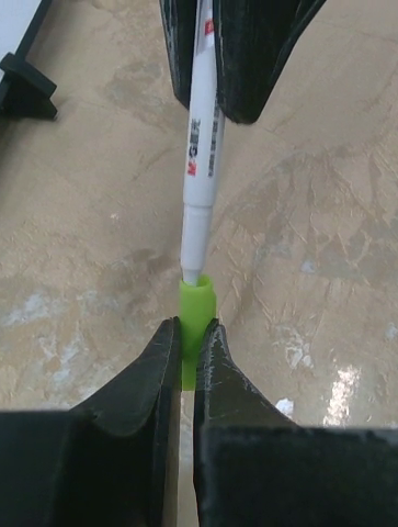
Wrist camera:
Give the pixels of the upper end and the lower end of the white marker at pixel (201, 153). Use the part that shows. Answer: (210, 0) and (194, 285)
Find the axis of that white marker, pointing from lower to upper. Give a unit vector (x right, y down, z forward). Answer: (0.05, -0.92, -0.40)
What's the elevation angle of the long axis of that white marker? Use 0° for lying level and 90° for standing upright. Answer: 52 deg
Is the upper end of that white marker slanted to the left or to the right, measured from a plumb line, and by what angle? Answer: right by 1 deg
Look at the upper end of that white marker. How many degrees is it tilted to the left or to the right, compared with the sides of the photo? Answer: right by 3 deg
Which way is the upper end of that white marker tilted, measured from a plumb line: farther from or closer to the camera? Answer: farther
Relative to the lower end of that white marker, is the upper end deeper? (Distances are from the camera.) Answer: no
